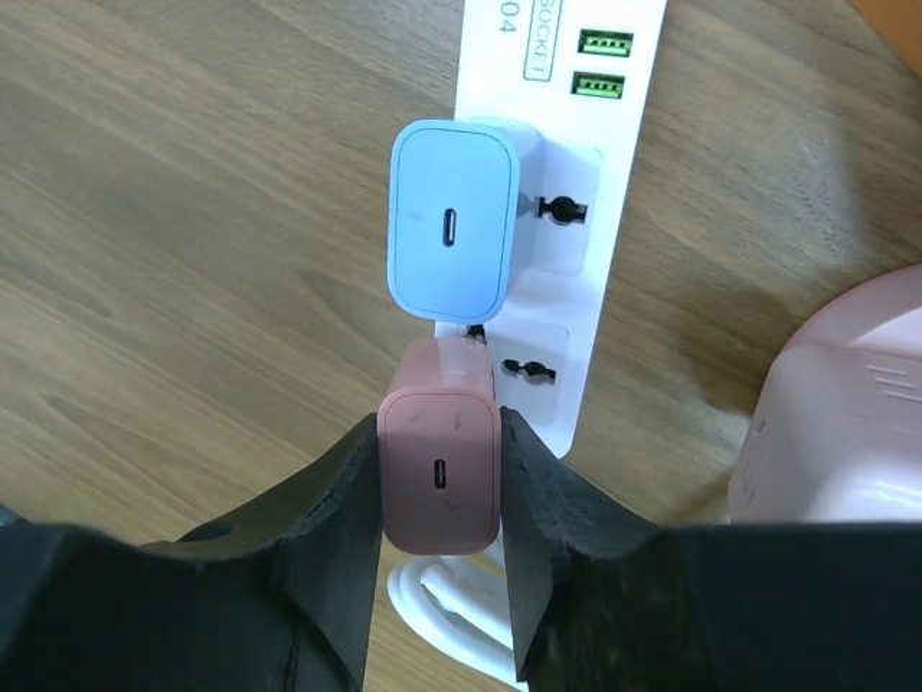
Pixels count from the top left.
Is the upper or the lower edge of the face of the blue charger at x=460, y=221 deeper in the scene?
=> Lower
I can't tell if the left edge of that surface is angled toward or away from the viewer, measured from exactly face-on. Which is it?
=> Away
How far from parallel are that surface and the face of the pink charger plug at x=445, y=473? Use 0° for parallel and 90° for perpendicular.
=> 15°
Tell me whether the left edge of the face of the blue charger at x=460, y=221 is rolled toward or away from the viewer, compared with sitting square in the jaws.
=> Away
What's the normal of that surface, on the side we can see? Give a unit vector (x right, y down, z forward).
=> x=-0.27, y=0.36, z=-0.89
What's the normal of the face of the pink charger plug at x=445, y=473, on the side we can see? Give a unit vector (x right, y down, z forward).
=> x=-0.04, y=0.27, z=-0.96
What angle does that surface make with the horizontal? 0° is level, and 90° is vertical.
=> 16°
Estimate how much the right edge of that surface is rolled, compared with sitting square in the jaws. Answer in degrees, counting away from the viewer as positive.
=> -2
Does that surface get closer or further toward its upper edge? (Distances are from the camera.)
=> Closer
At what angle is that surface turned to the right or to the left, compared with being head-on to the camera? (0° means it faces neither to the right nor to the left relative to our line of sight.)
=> 4° left
